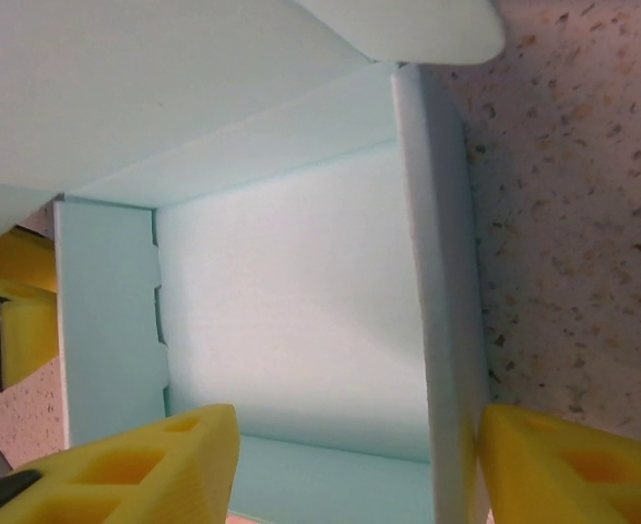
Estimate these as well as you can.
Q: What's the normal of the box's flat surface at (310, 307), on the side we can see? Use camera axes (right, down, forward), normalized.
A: x=-0.58, y=0.04, z=-0.81
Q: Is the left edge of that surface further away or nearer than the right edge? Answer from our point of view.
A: further away
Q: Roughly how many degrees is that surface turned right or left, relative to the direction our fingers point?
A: left by 33 deg
